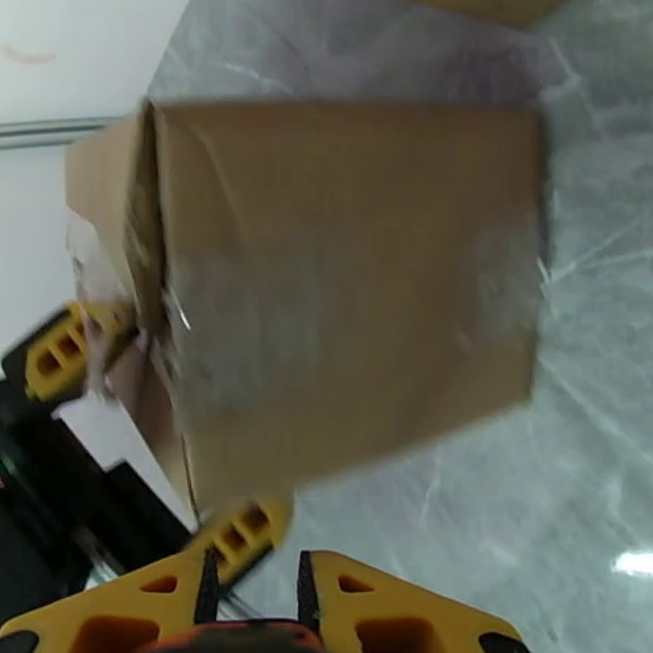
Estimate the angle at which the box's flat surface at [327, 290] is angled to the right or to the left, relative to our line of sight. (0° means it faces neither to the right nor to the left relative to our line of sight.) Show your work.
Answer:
Normal (right, down, forward): (0.52, 0.26, -0.82)
Result: Right by 32 degrees.
